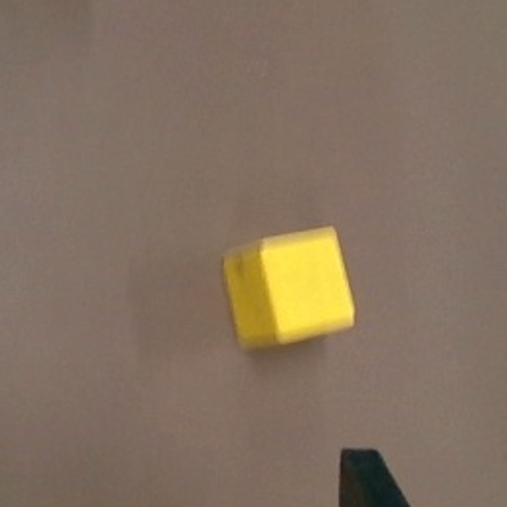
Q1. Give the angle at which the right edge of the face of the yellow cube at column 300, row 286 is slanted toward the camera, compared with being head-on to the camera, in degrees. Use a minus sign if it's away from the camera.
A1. -30

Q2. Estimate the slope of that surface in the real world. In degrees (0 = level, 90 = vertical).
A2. 1°.

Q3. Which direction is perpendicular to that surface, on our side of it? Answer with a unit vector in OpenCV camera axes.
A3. [0.45, -0.18, -0.88]

